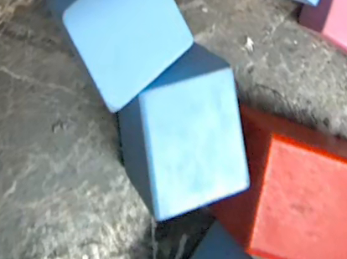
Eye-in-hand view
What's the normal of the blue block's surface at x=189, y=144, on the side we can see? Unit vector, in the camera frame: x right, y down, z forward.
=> (0.36, 0.29, -0.89)
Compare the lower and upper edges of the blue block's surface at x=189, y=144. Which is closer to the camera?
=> upper
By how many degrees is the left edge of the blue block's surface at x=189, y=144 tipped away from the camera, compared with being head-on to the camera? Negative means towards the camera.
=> -23
